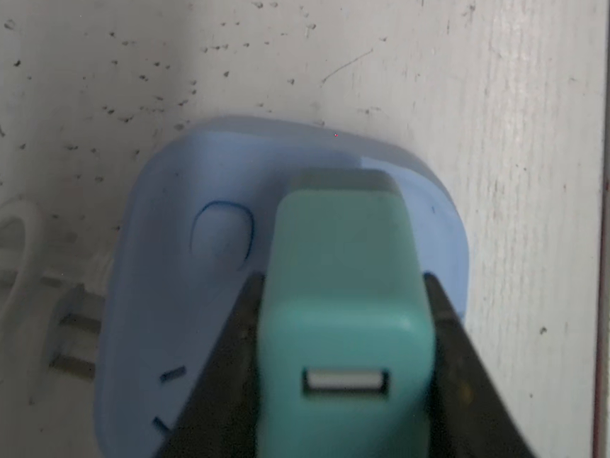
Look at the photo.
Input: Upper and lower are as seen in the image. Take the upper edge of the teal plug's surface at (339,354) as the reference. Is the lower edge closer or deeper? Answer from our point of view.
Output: Deeper
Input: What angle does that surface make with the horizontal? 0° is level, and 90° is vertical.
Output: 15 degrees
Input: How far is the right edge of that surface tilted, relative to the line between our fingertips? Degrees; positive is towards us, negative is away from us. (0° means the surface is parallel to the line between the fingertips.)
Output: 0
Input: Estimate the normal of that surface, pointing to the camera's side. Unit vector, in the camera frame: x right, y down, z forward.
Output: x=-0.05, y=0.56, z=-0.83
